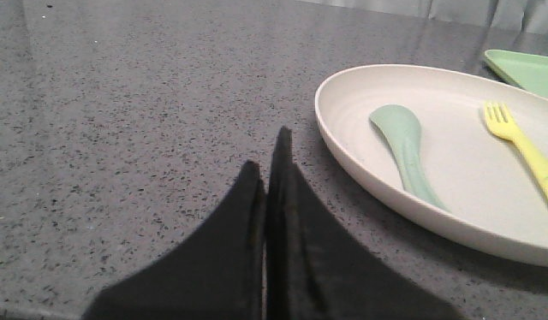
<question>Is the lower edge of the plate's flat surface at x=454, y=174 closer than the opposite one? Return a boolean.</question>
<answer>true</answer>
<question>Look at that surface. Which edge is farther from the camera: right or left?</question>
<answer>right</answer>
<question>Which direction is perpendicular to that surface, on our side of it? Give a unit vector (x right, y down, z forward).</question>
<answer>x=0.15, y=-0.81, z=-0.56</answer>
